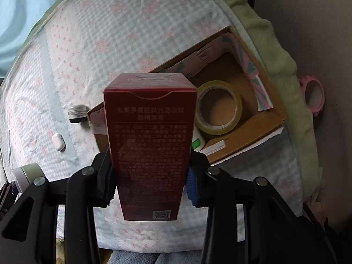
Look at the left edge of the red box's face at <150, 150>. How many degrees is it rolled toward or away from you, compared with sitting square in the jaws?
0 degrees

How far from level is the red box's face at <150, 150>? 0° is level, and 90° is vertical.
30 degrees

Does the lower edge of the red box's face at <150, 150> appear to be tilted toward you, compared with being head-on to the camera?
No

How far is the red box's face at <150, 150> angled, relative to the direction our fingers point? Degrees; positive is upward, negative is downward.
-3

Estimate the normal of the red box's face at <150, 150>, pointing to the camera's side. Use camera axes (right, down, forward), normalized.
[0.14, 0.50, -0.86]

